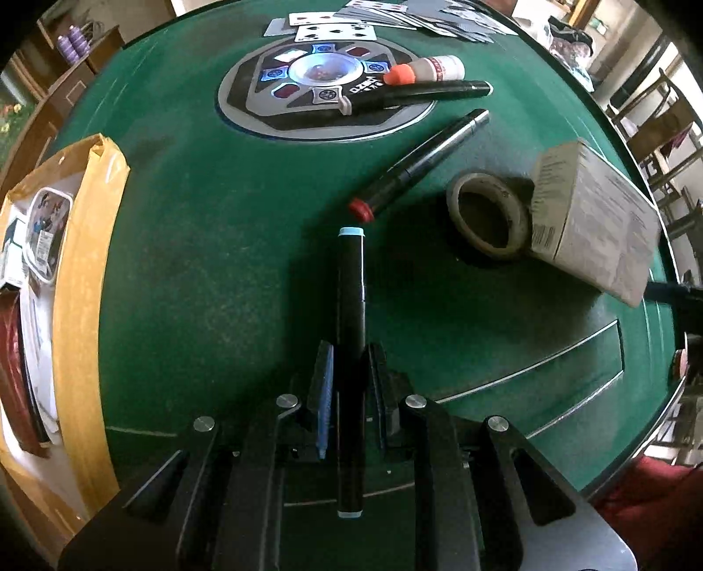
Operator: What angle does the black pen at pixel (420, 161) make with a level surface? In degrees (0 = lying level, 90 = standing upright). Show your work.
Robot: Ends: right (487, 109); left (355, 217)
Axis, left to right (right, down, forward): x=0.69, y=-0.69, z=0.22
Up: x=0.03, y=-0.23, z=-0.97
Result: 2°
